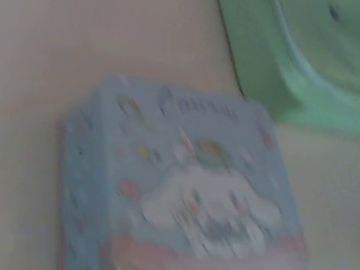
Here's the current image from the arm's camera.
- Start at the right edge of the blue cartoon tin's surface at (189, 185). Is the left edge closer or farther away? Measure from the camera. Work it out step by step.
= Normal (right, down, forward): (0.61, -0.32, -0.73)
Result: closer
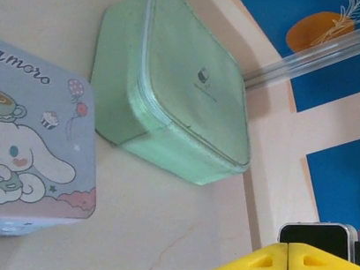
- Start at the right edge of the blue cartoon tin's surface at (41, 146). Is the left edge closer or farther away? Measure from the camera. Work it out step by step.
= Normal (right, down, forward): (0.80, -0.28, -0.53)
Result: closer
